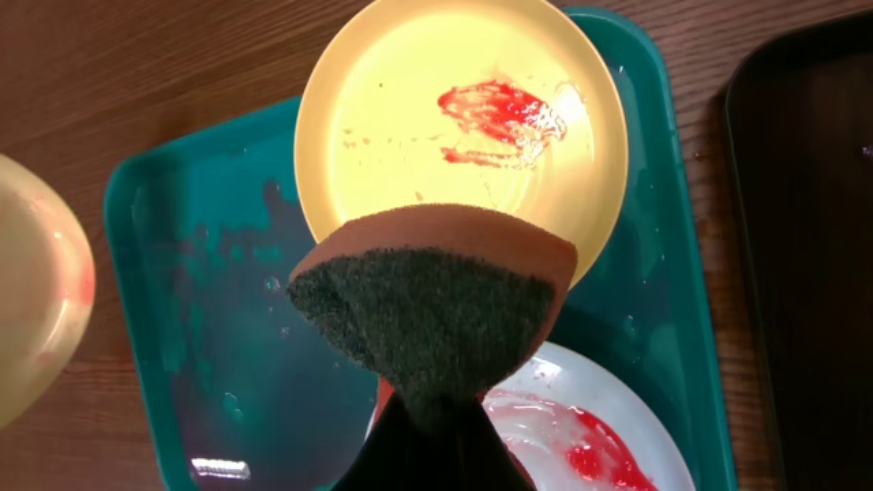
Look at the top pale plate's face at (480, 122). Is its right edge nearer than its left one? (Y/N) Y
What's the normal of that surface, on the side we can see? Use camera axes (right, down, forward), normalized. x=-0.33, y=0.21, z=-0.92
